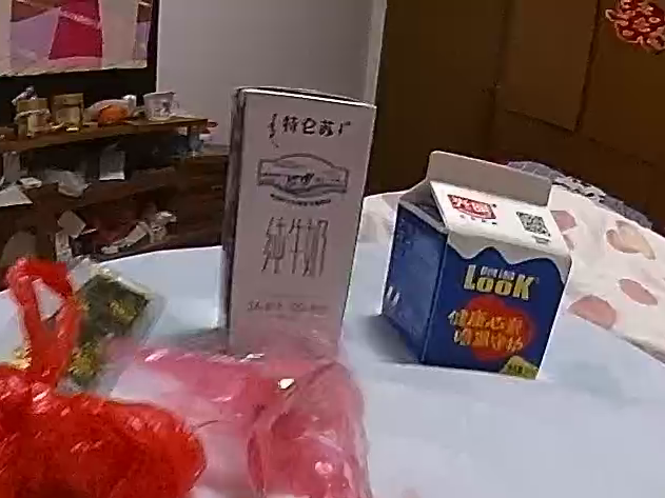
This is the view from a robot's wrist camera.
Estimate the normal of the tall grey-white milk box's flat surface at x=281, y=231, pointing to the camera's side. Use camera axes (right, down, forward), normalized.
x=0.25, y=0.27, z=-0.93
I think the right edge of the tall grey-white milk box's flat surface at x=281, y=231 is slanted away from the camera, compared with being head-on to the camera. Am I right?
yes
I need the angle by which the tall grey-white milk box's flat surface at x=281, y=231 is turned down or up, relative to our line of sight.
14° down
